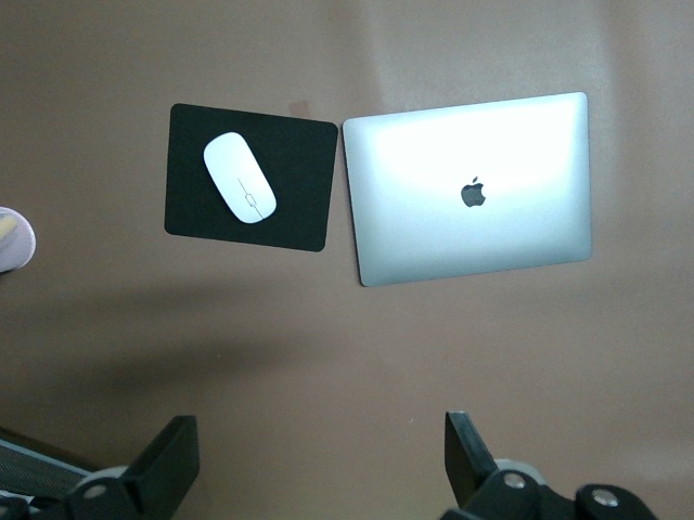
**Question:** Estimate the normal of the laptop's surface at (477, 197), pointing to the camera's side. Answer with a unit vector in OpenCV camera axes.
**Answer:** [0.01, 0.15, -0.99]

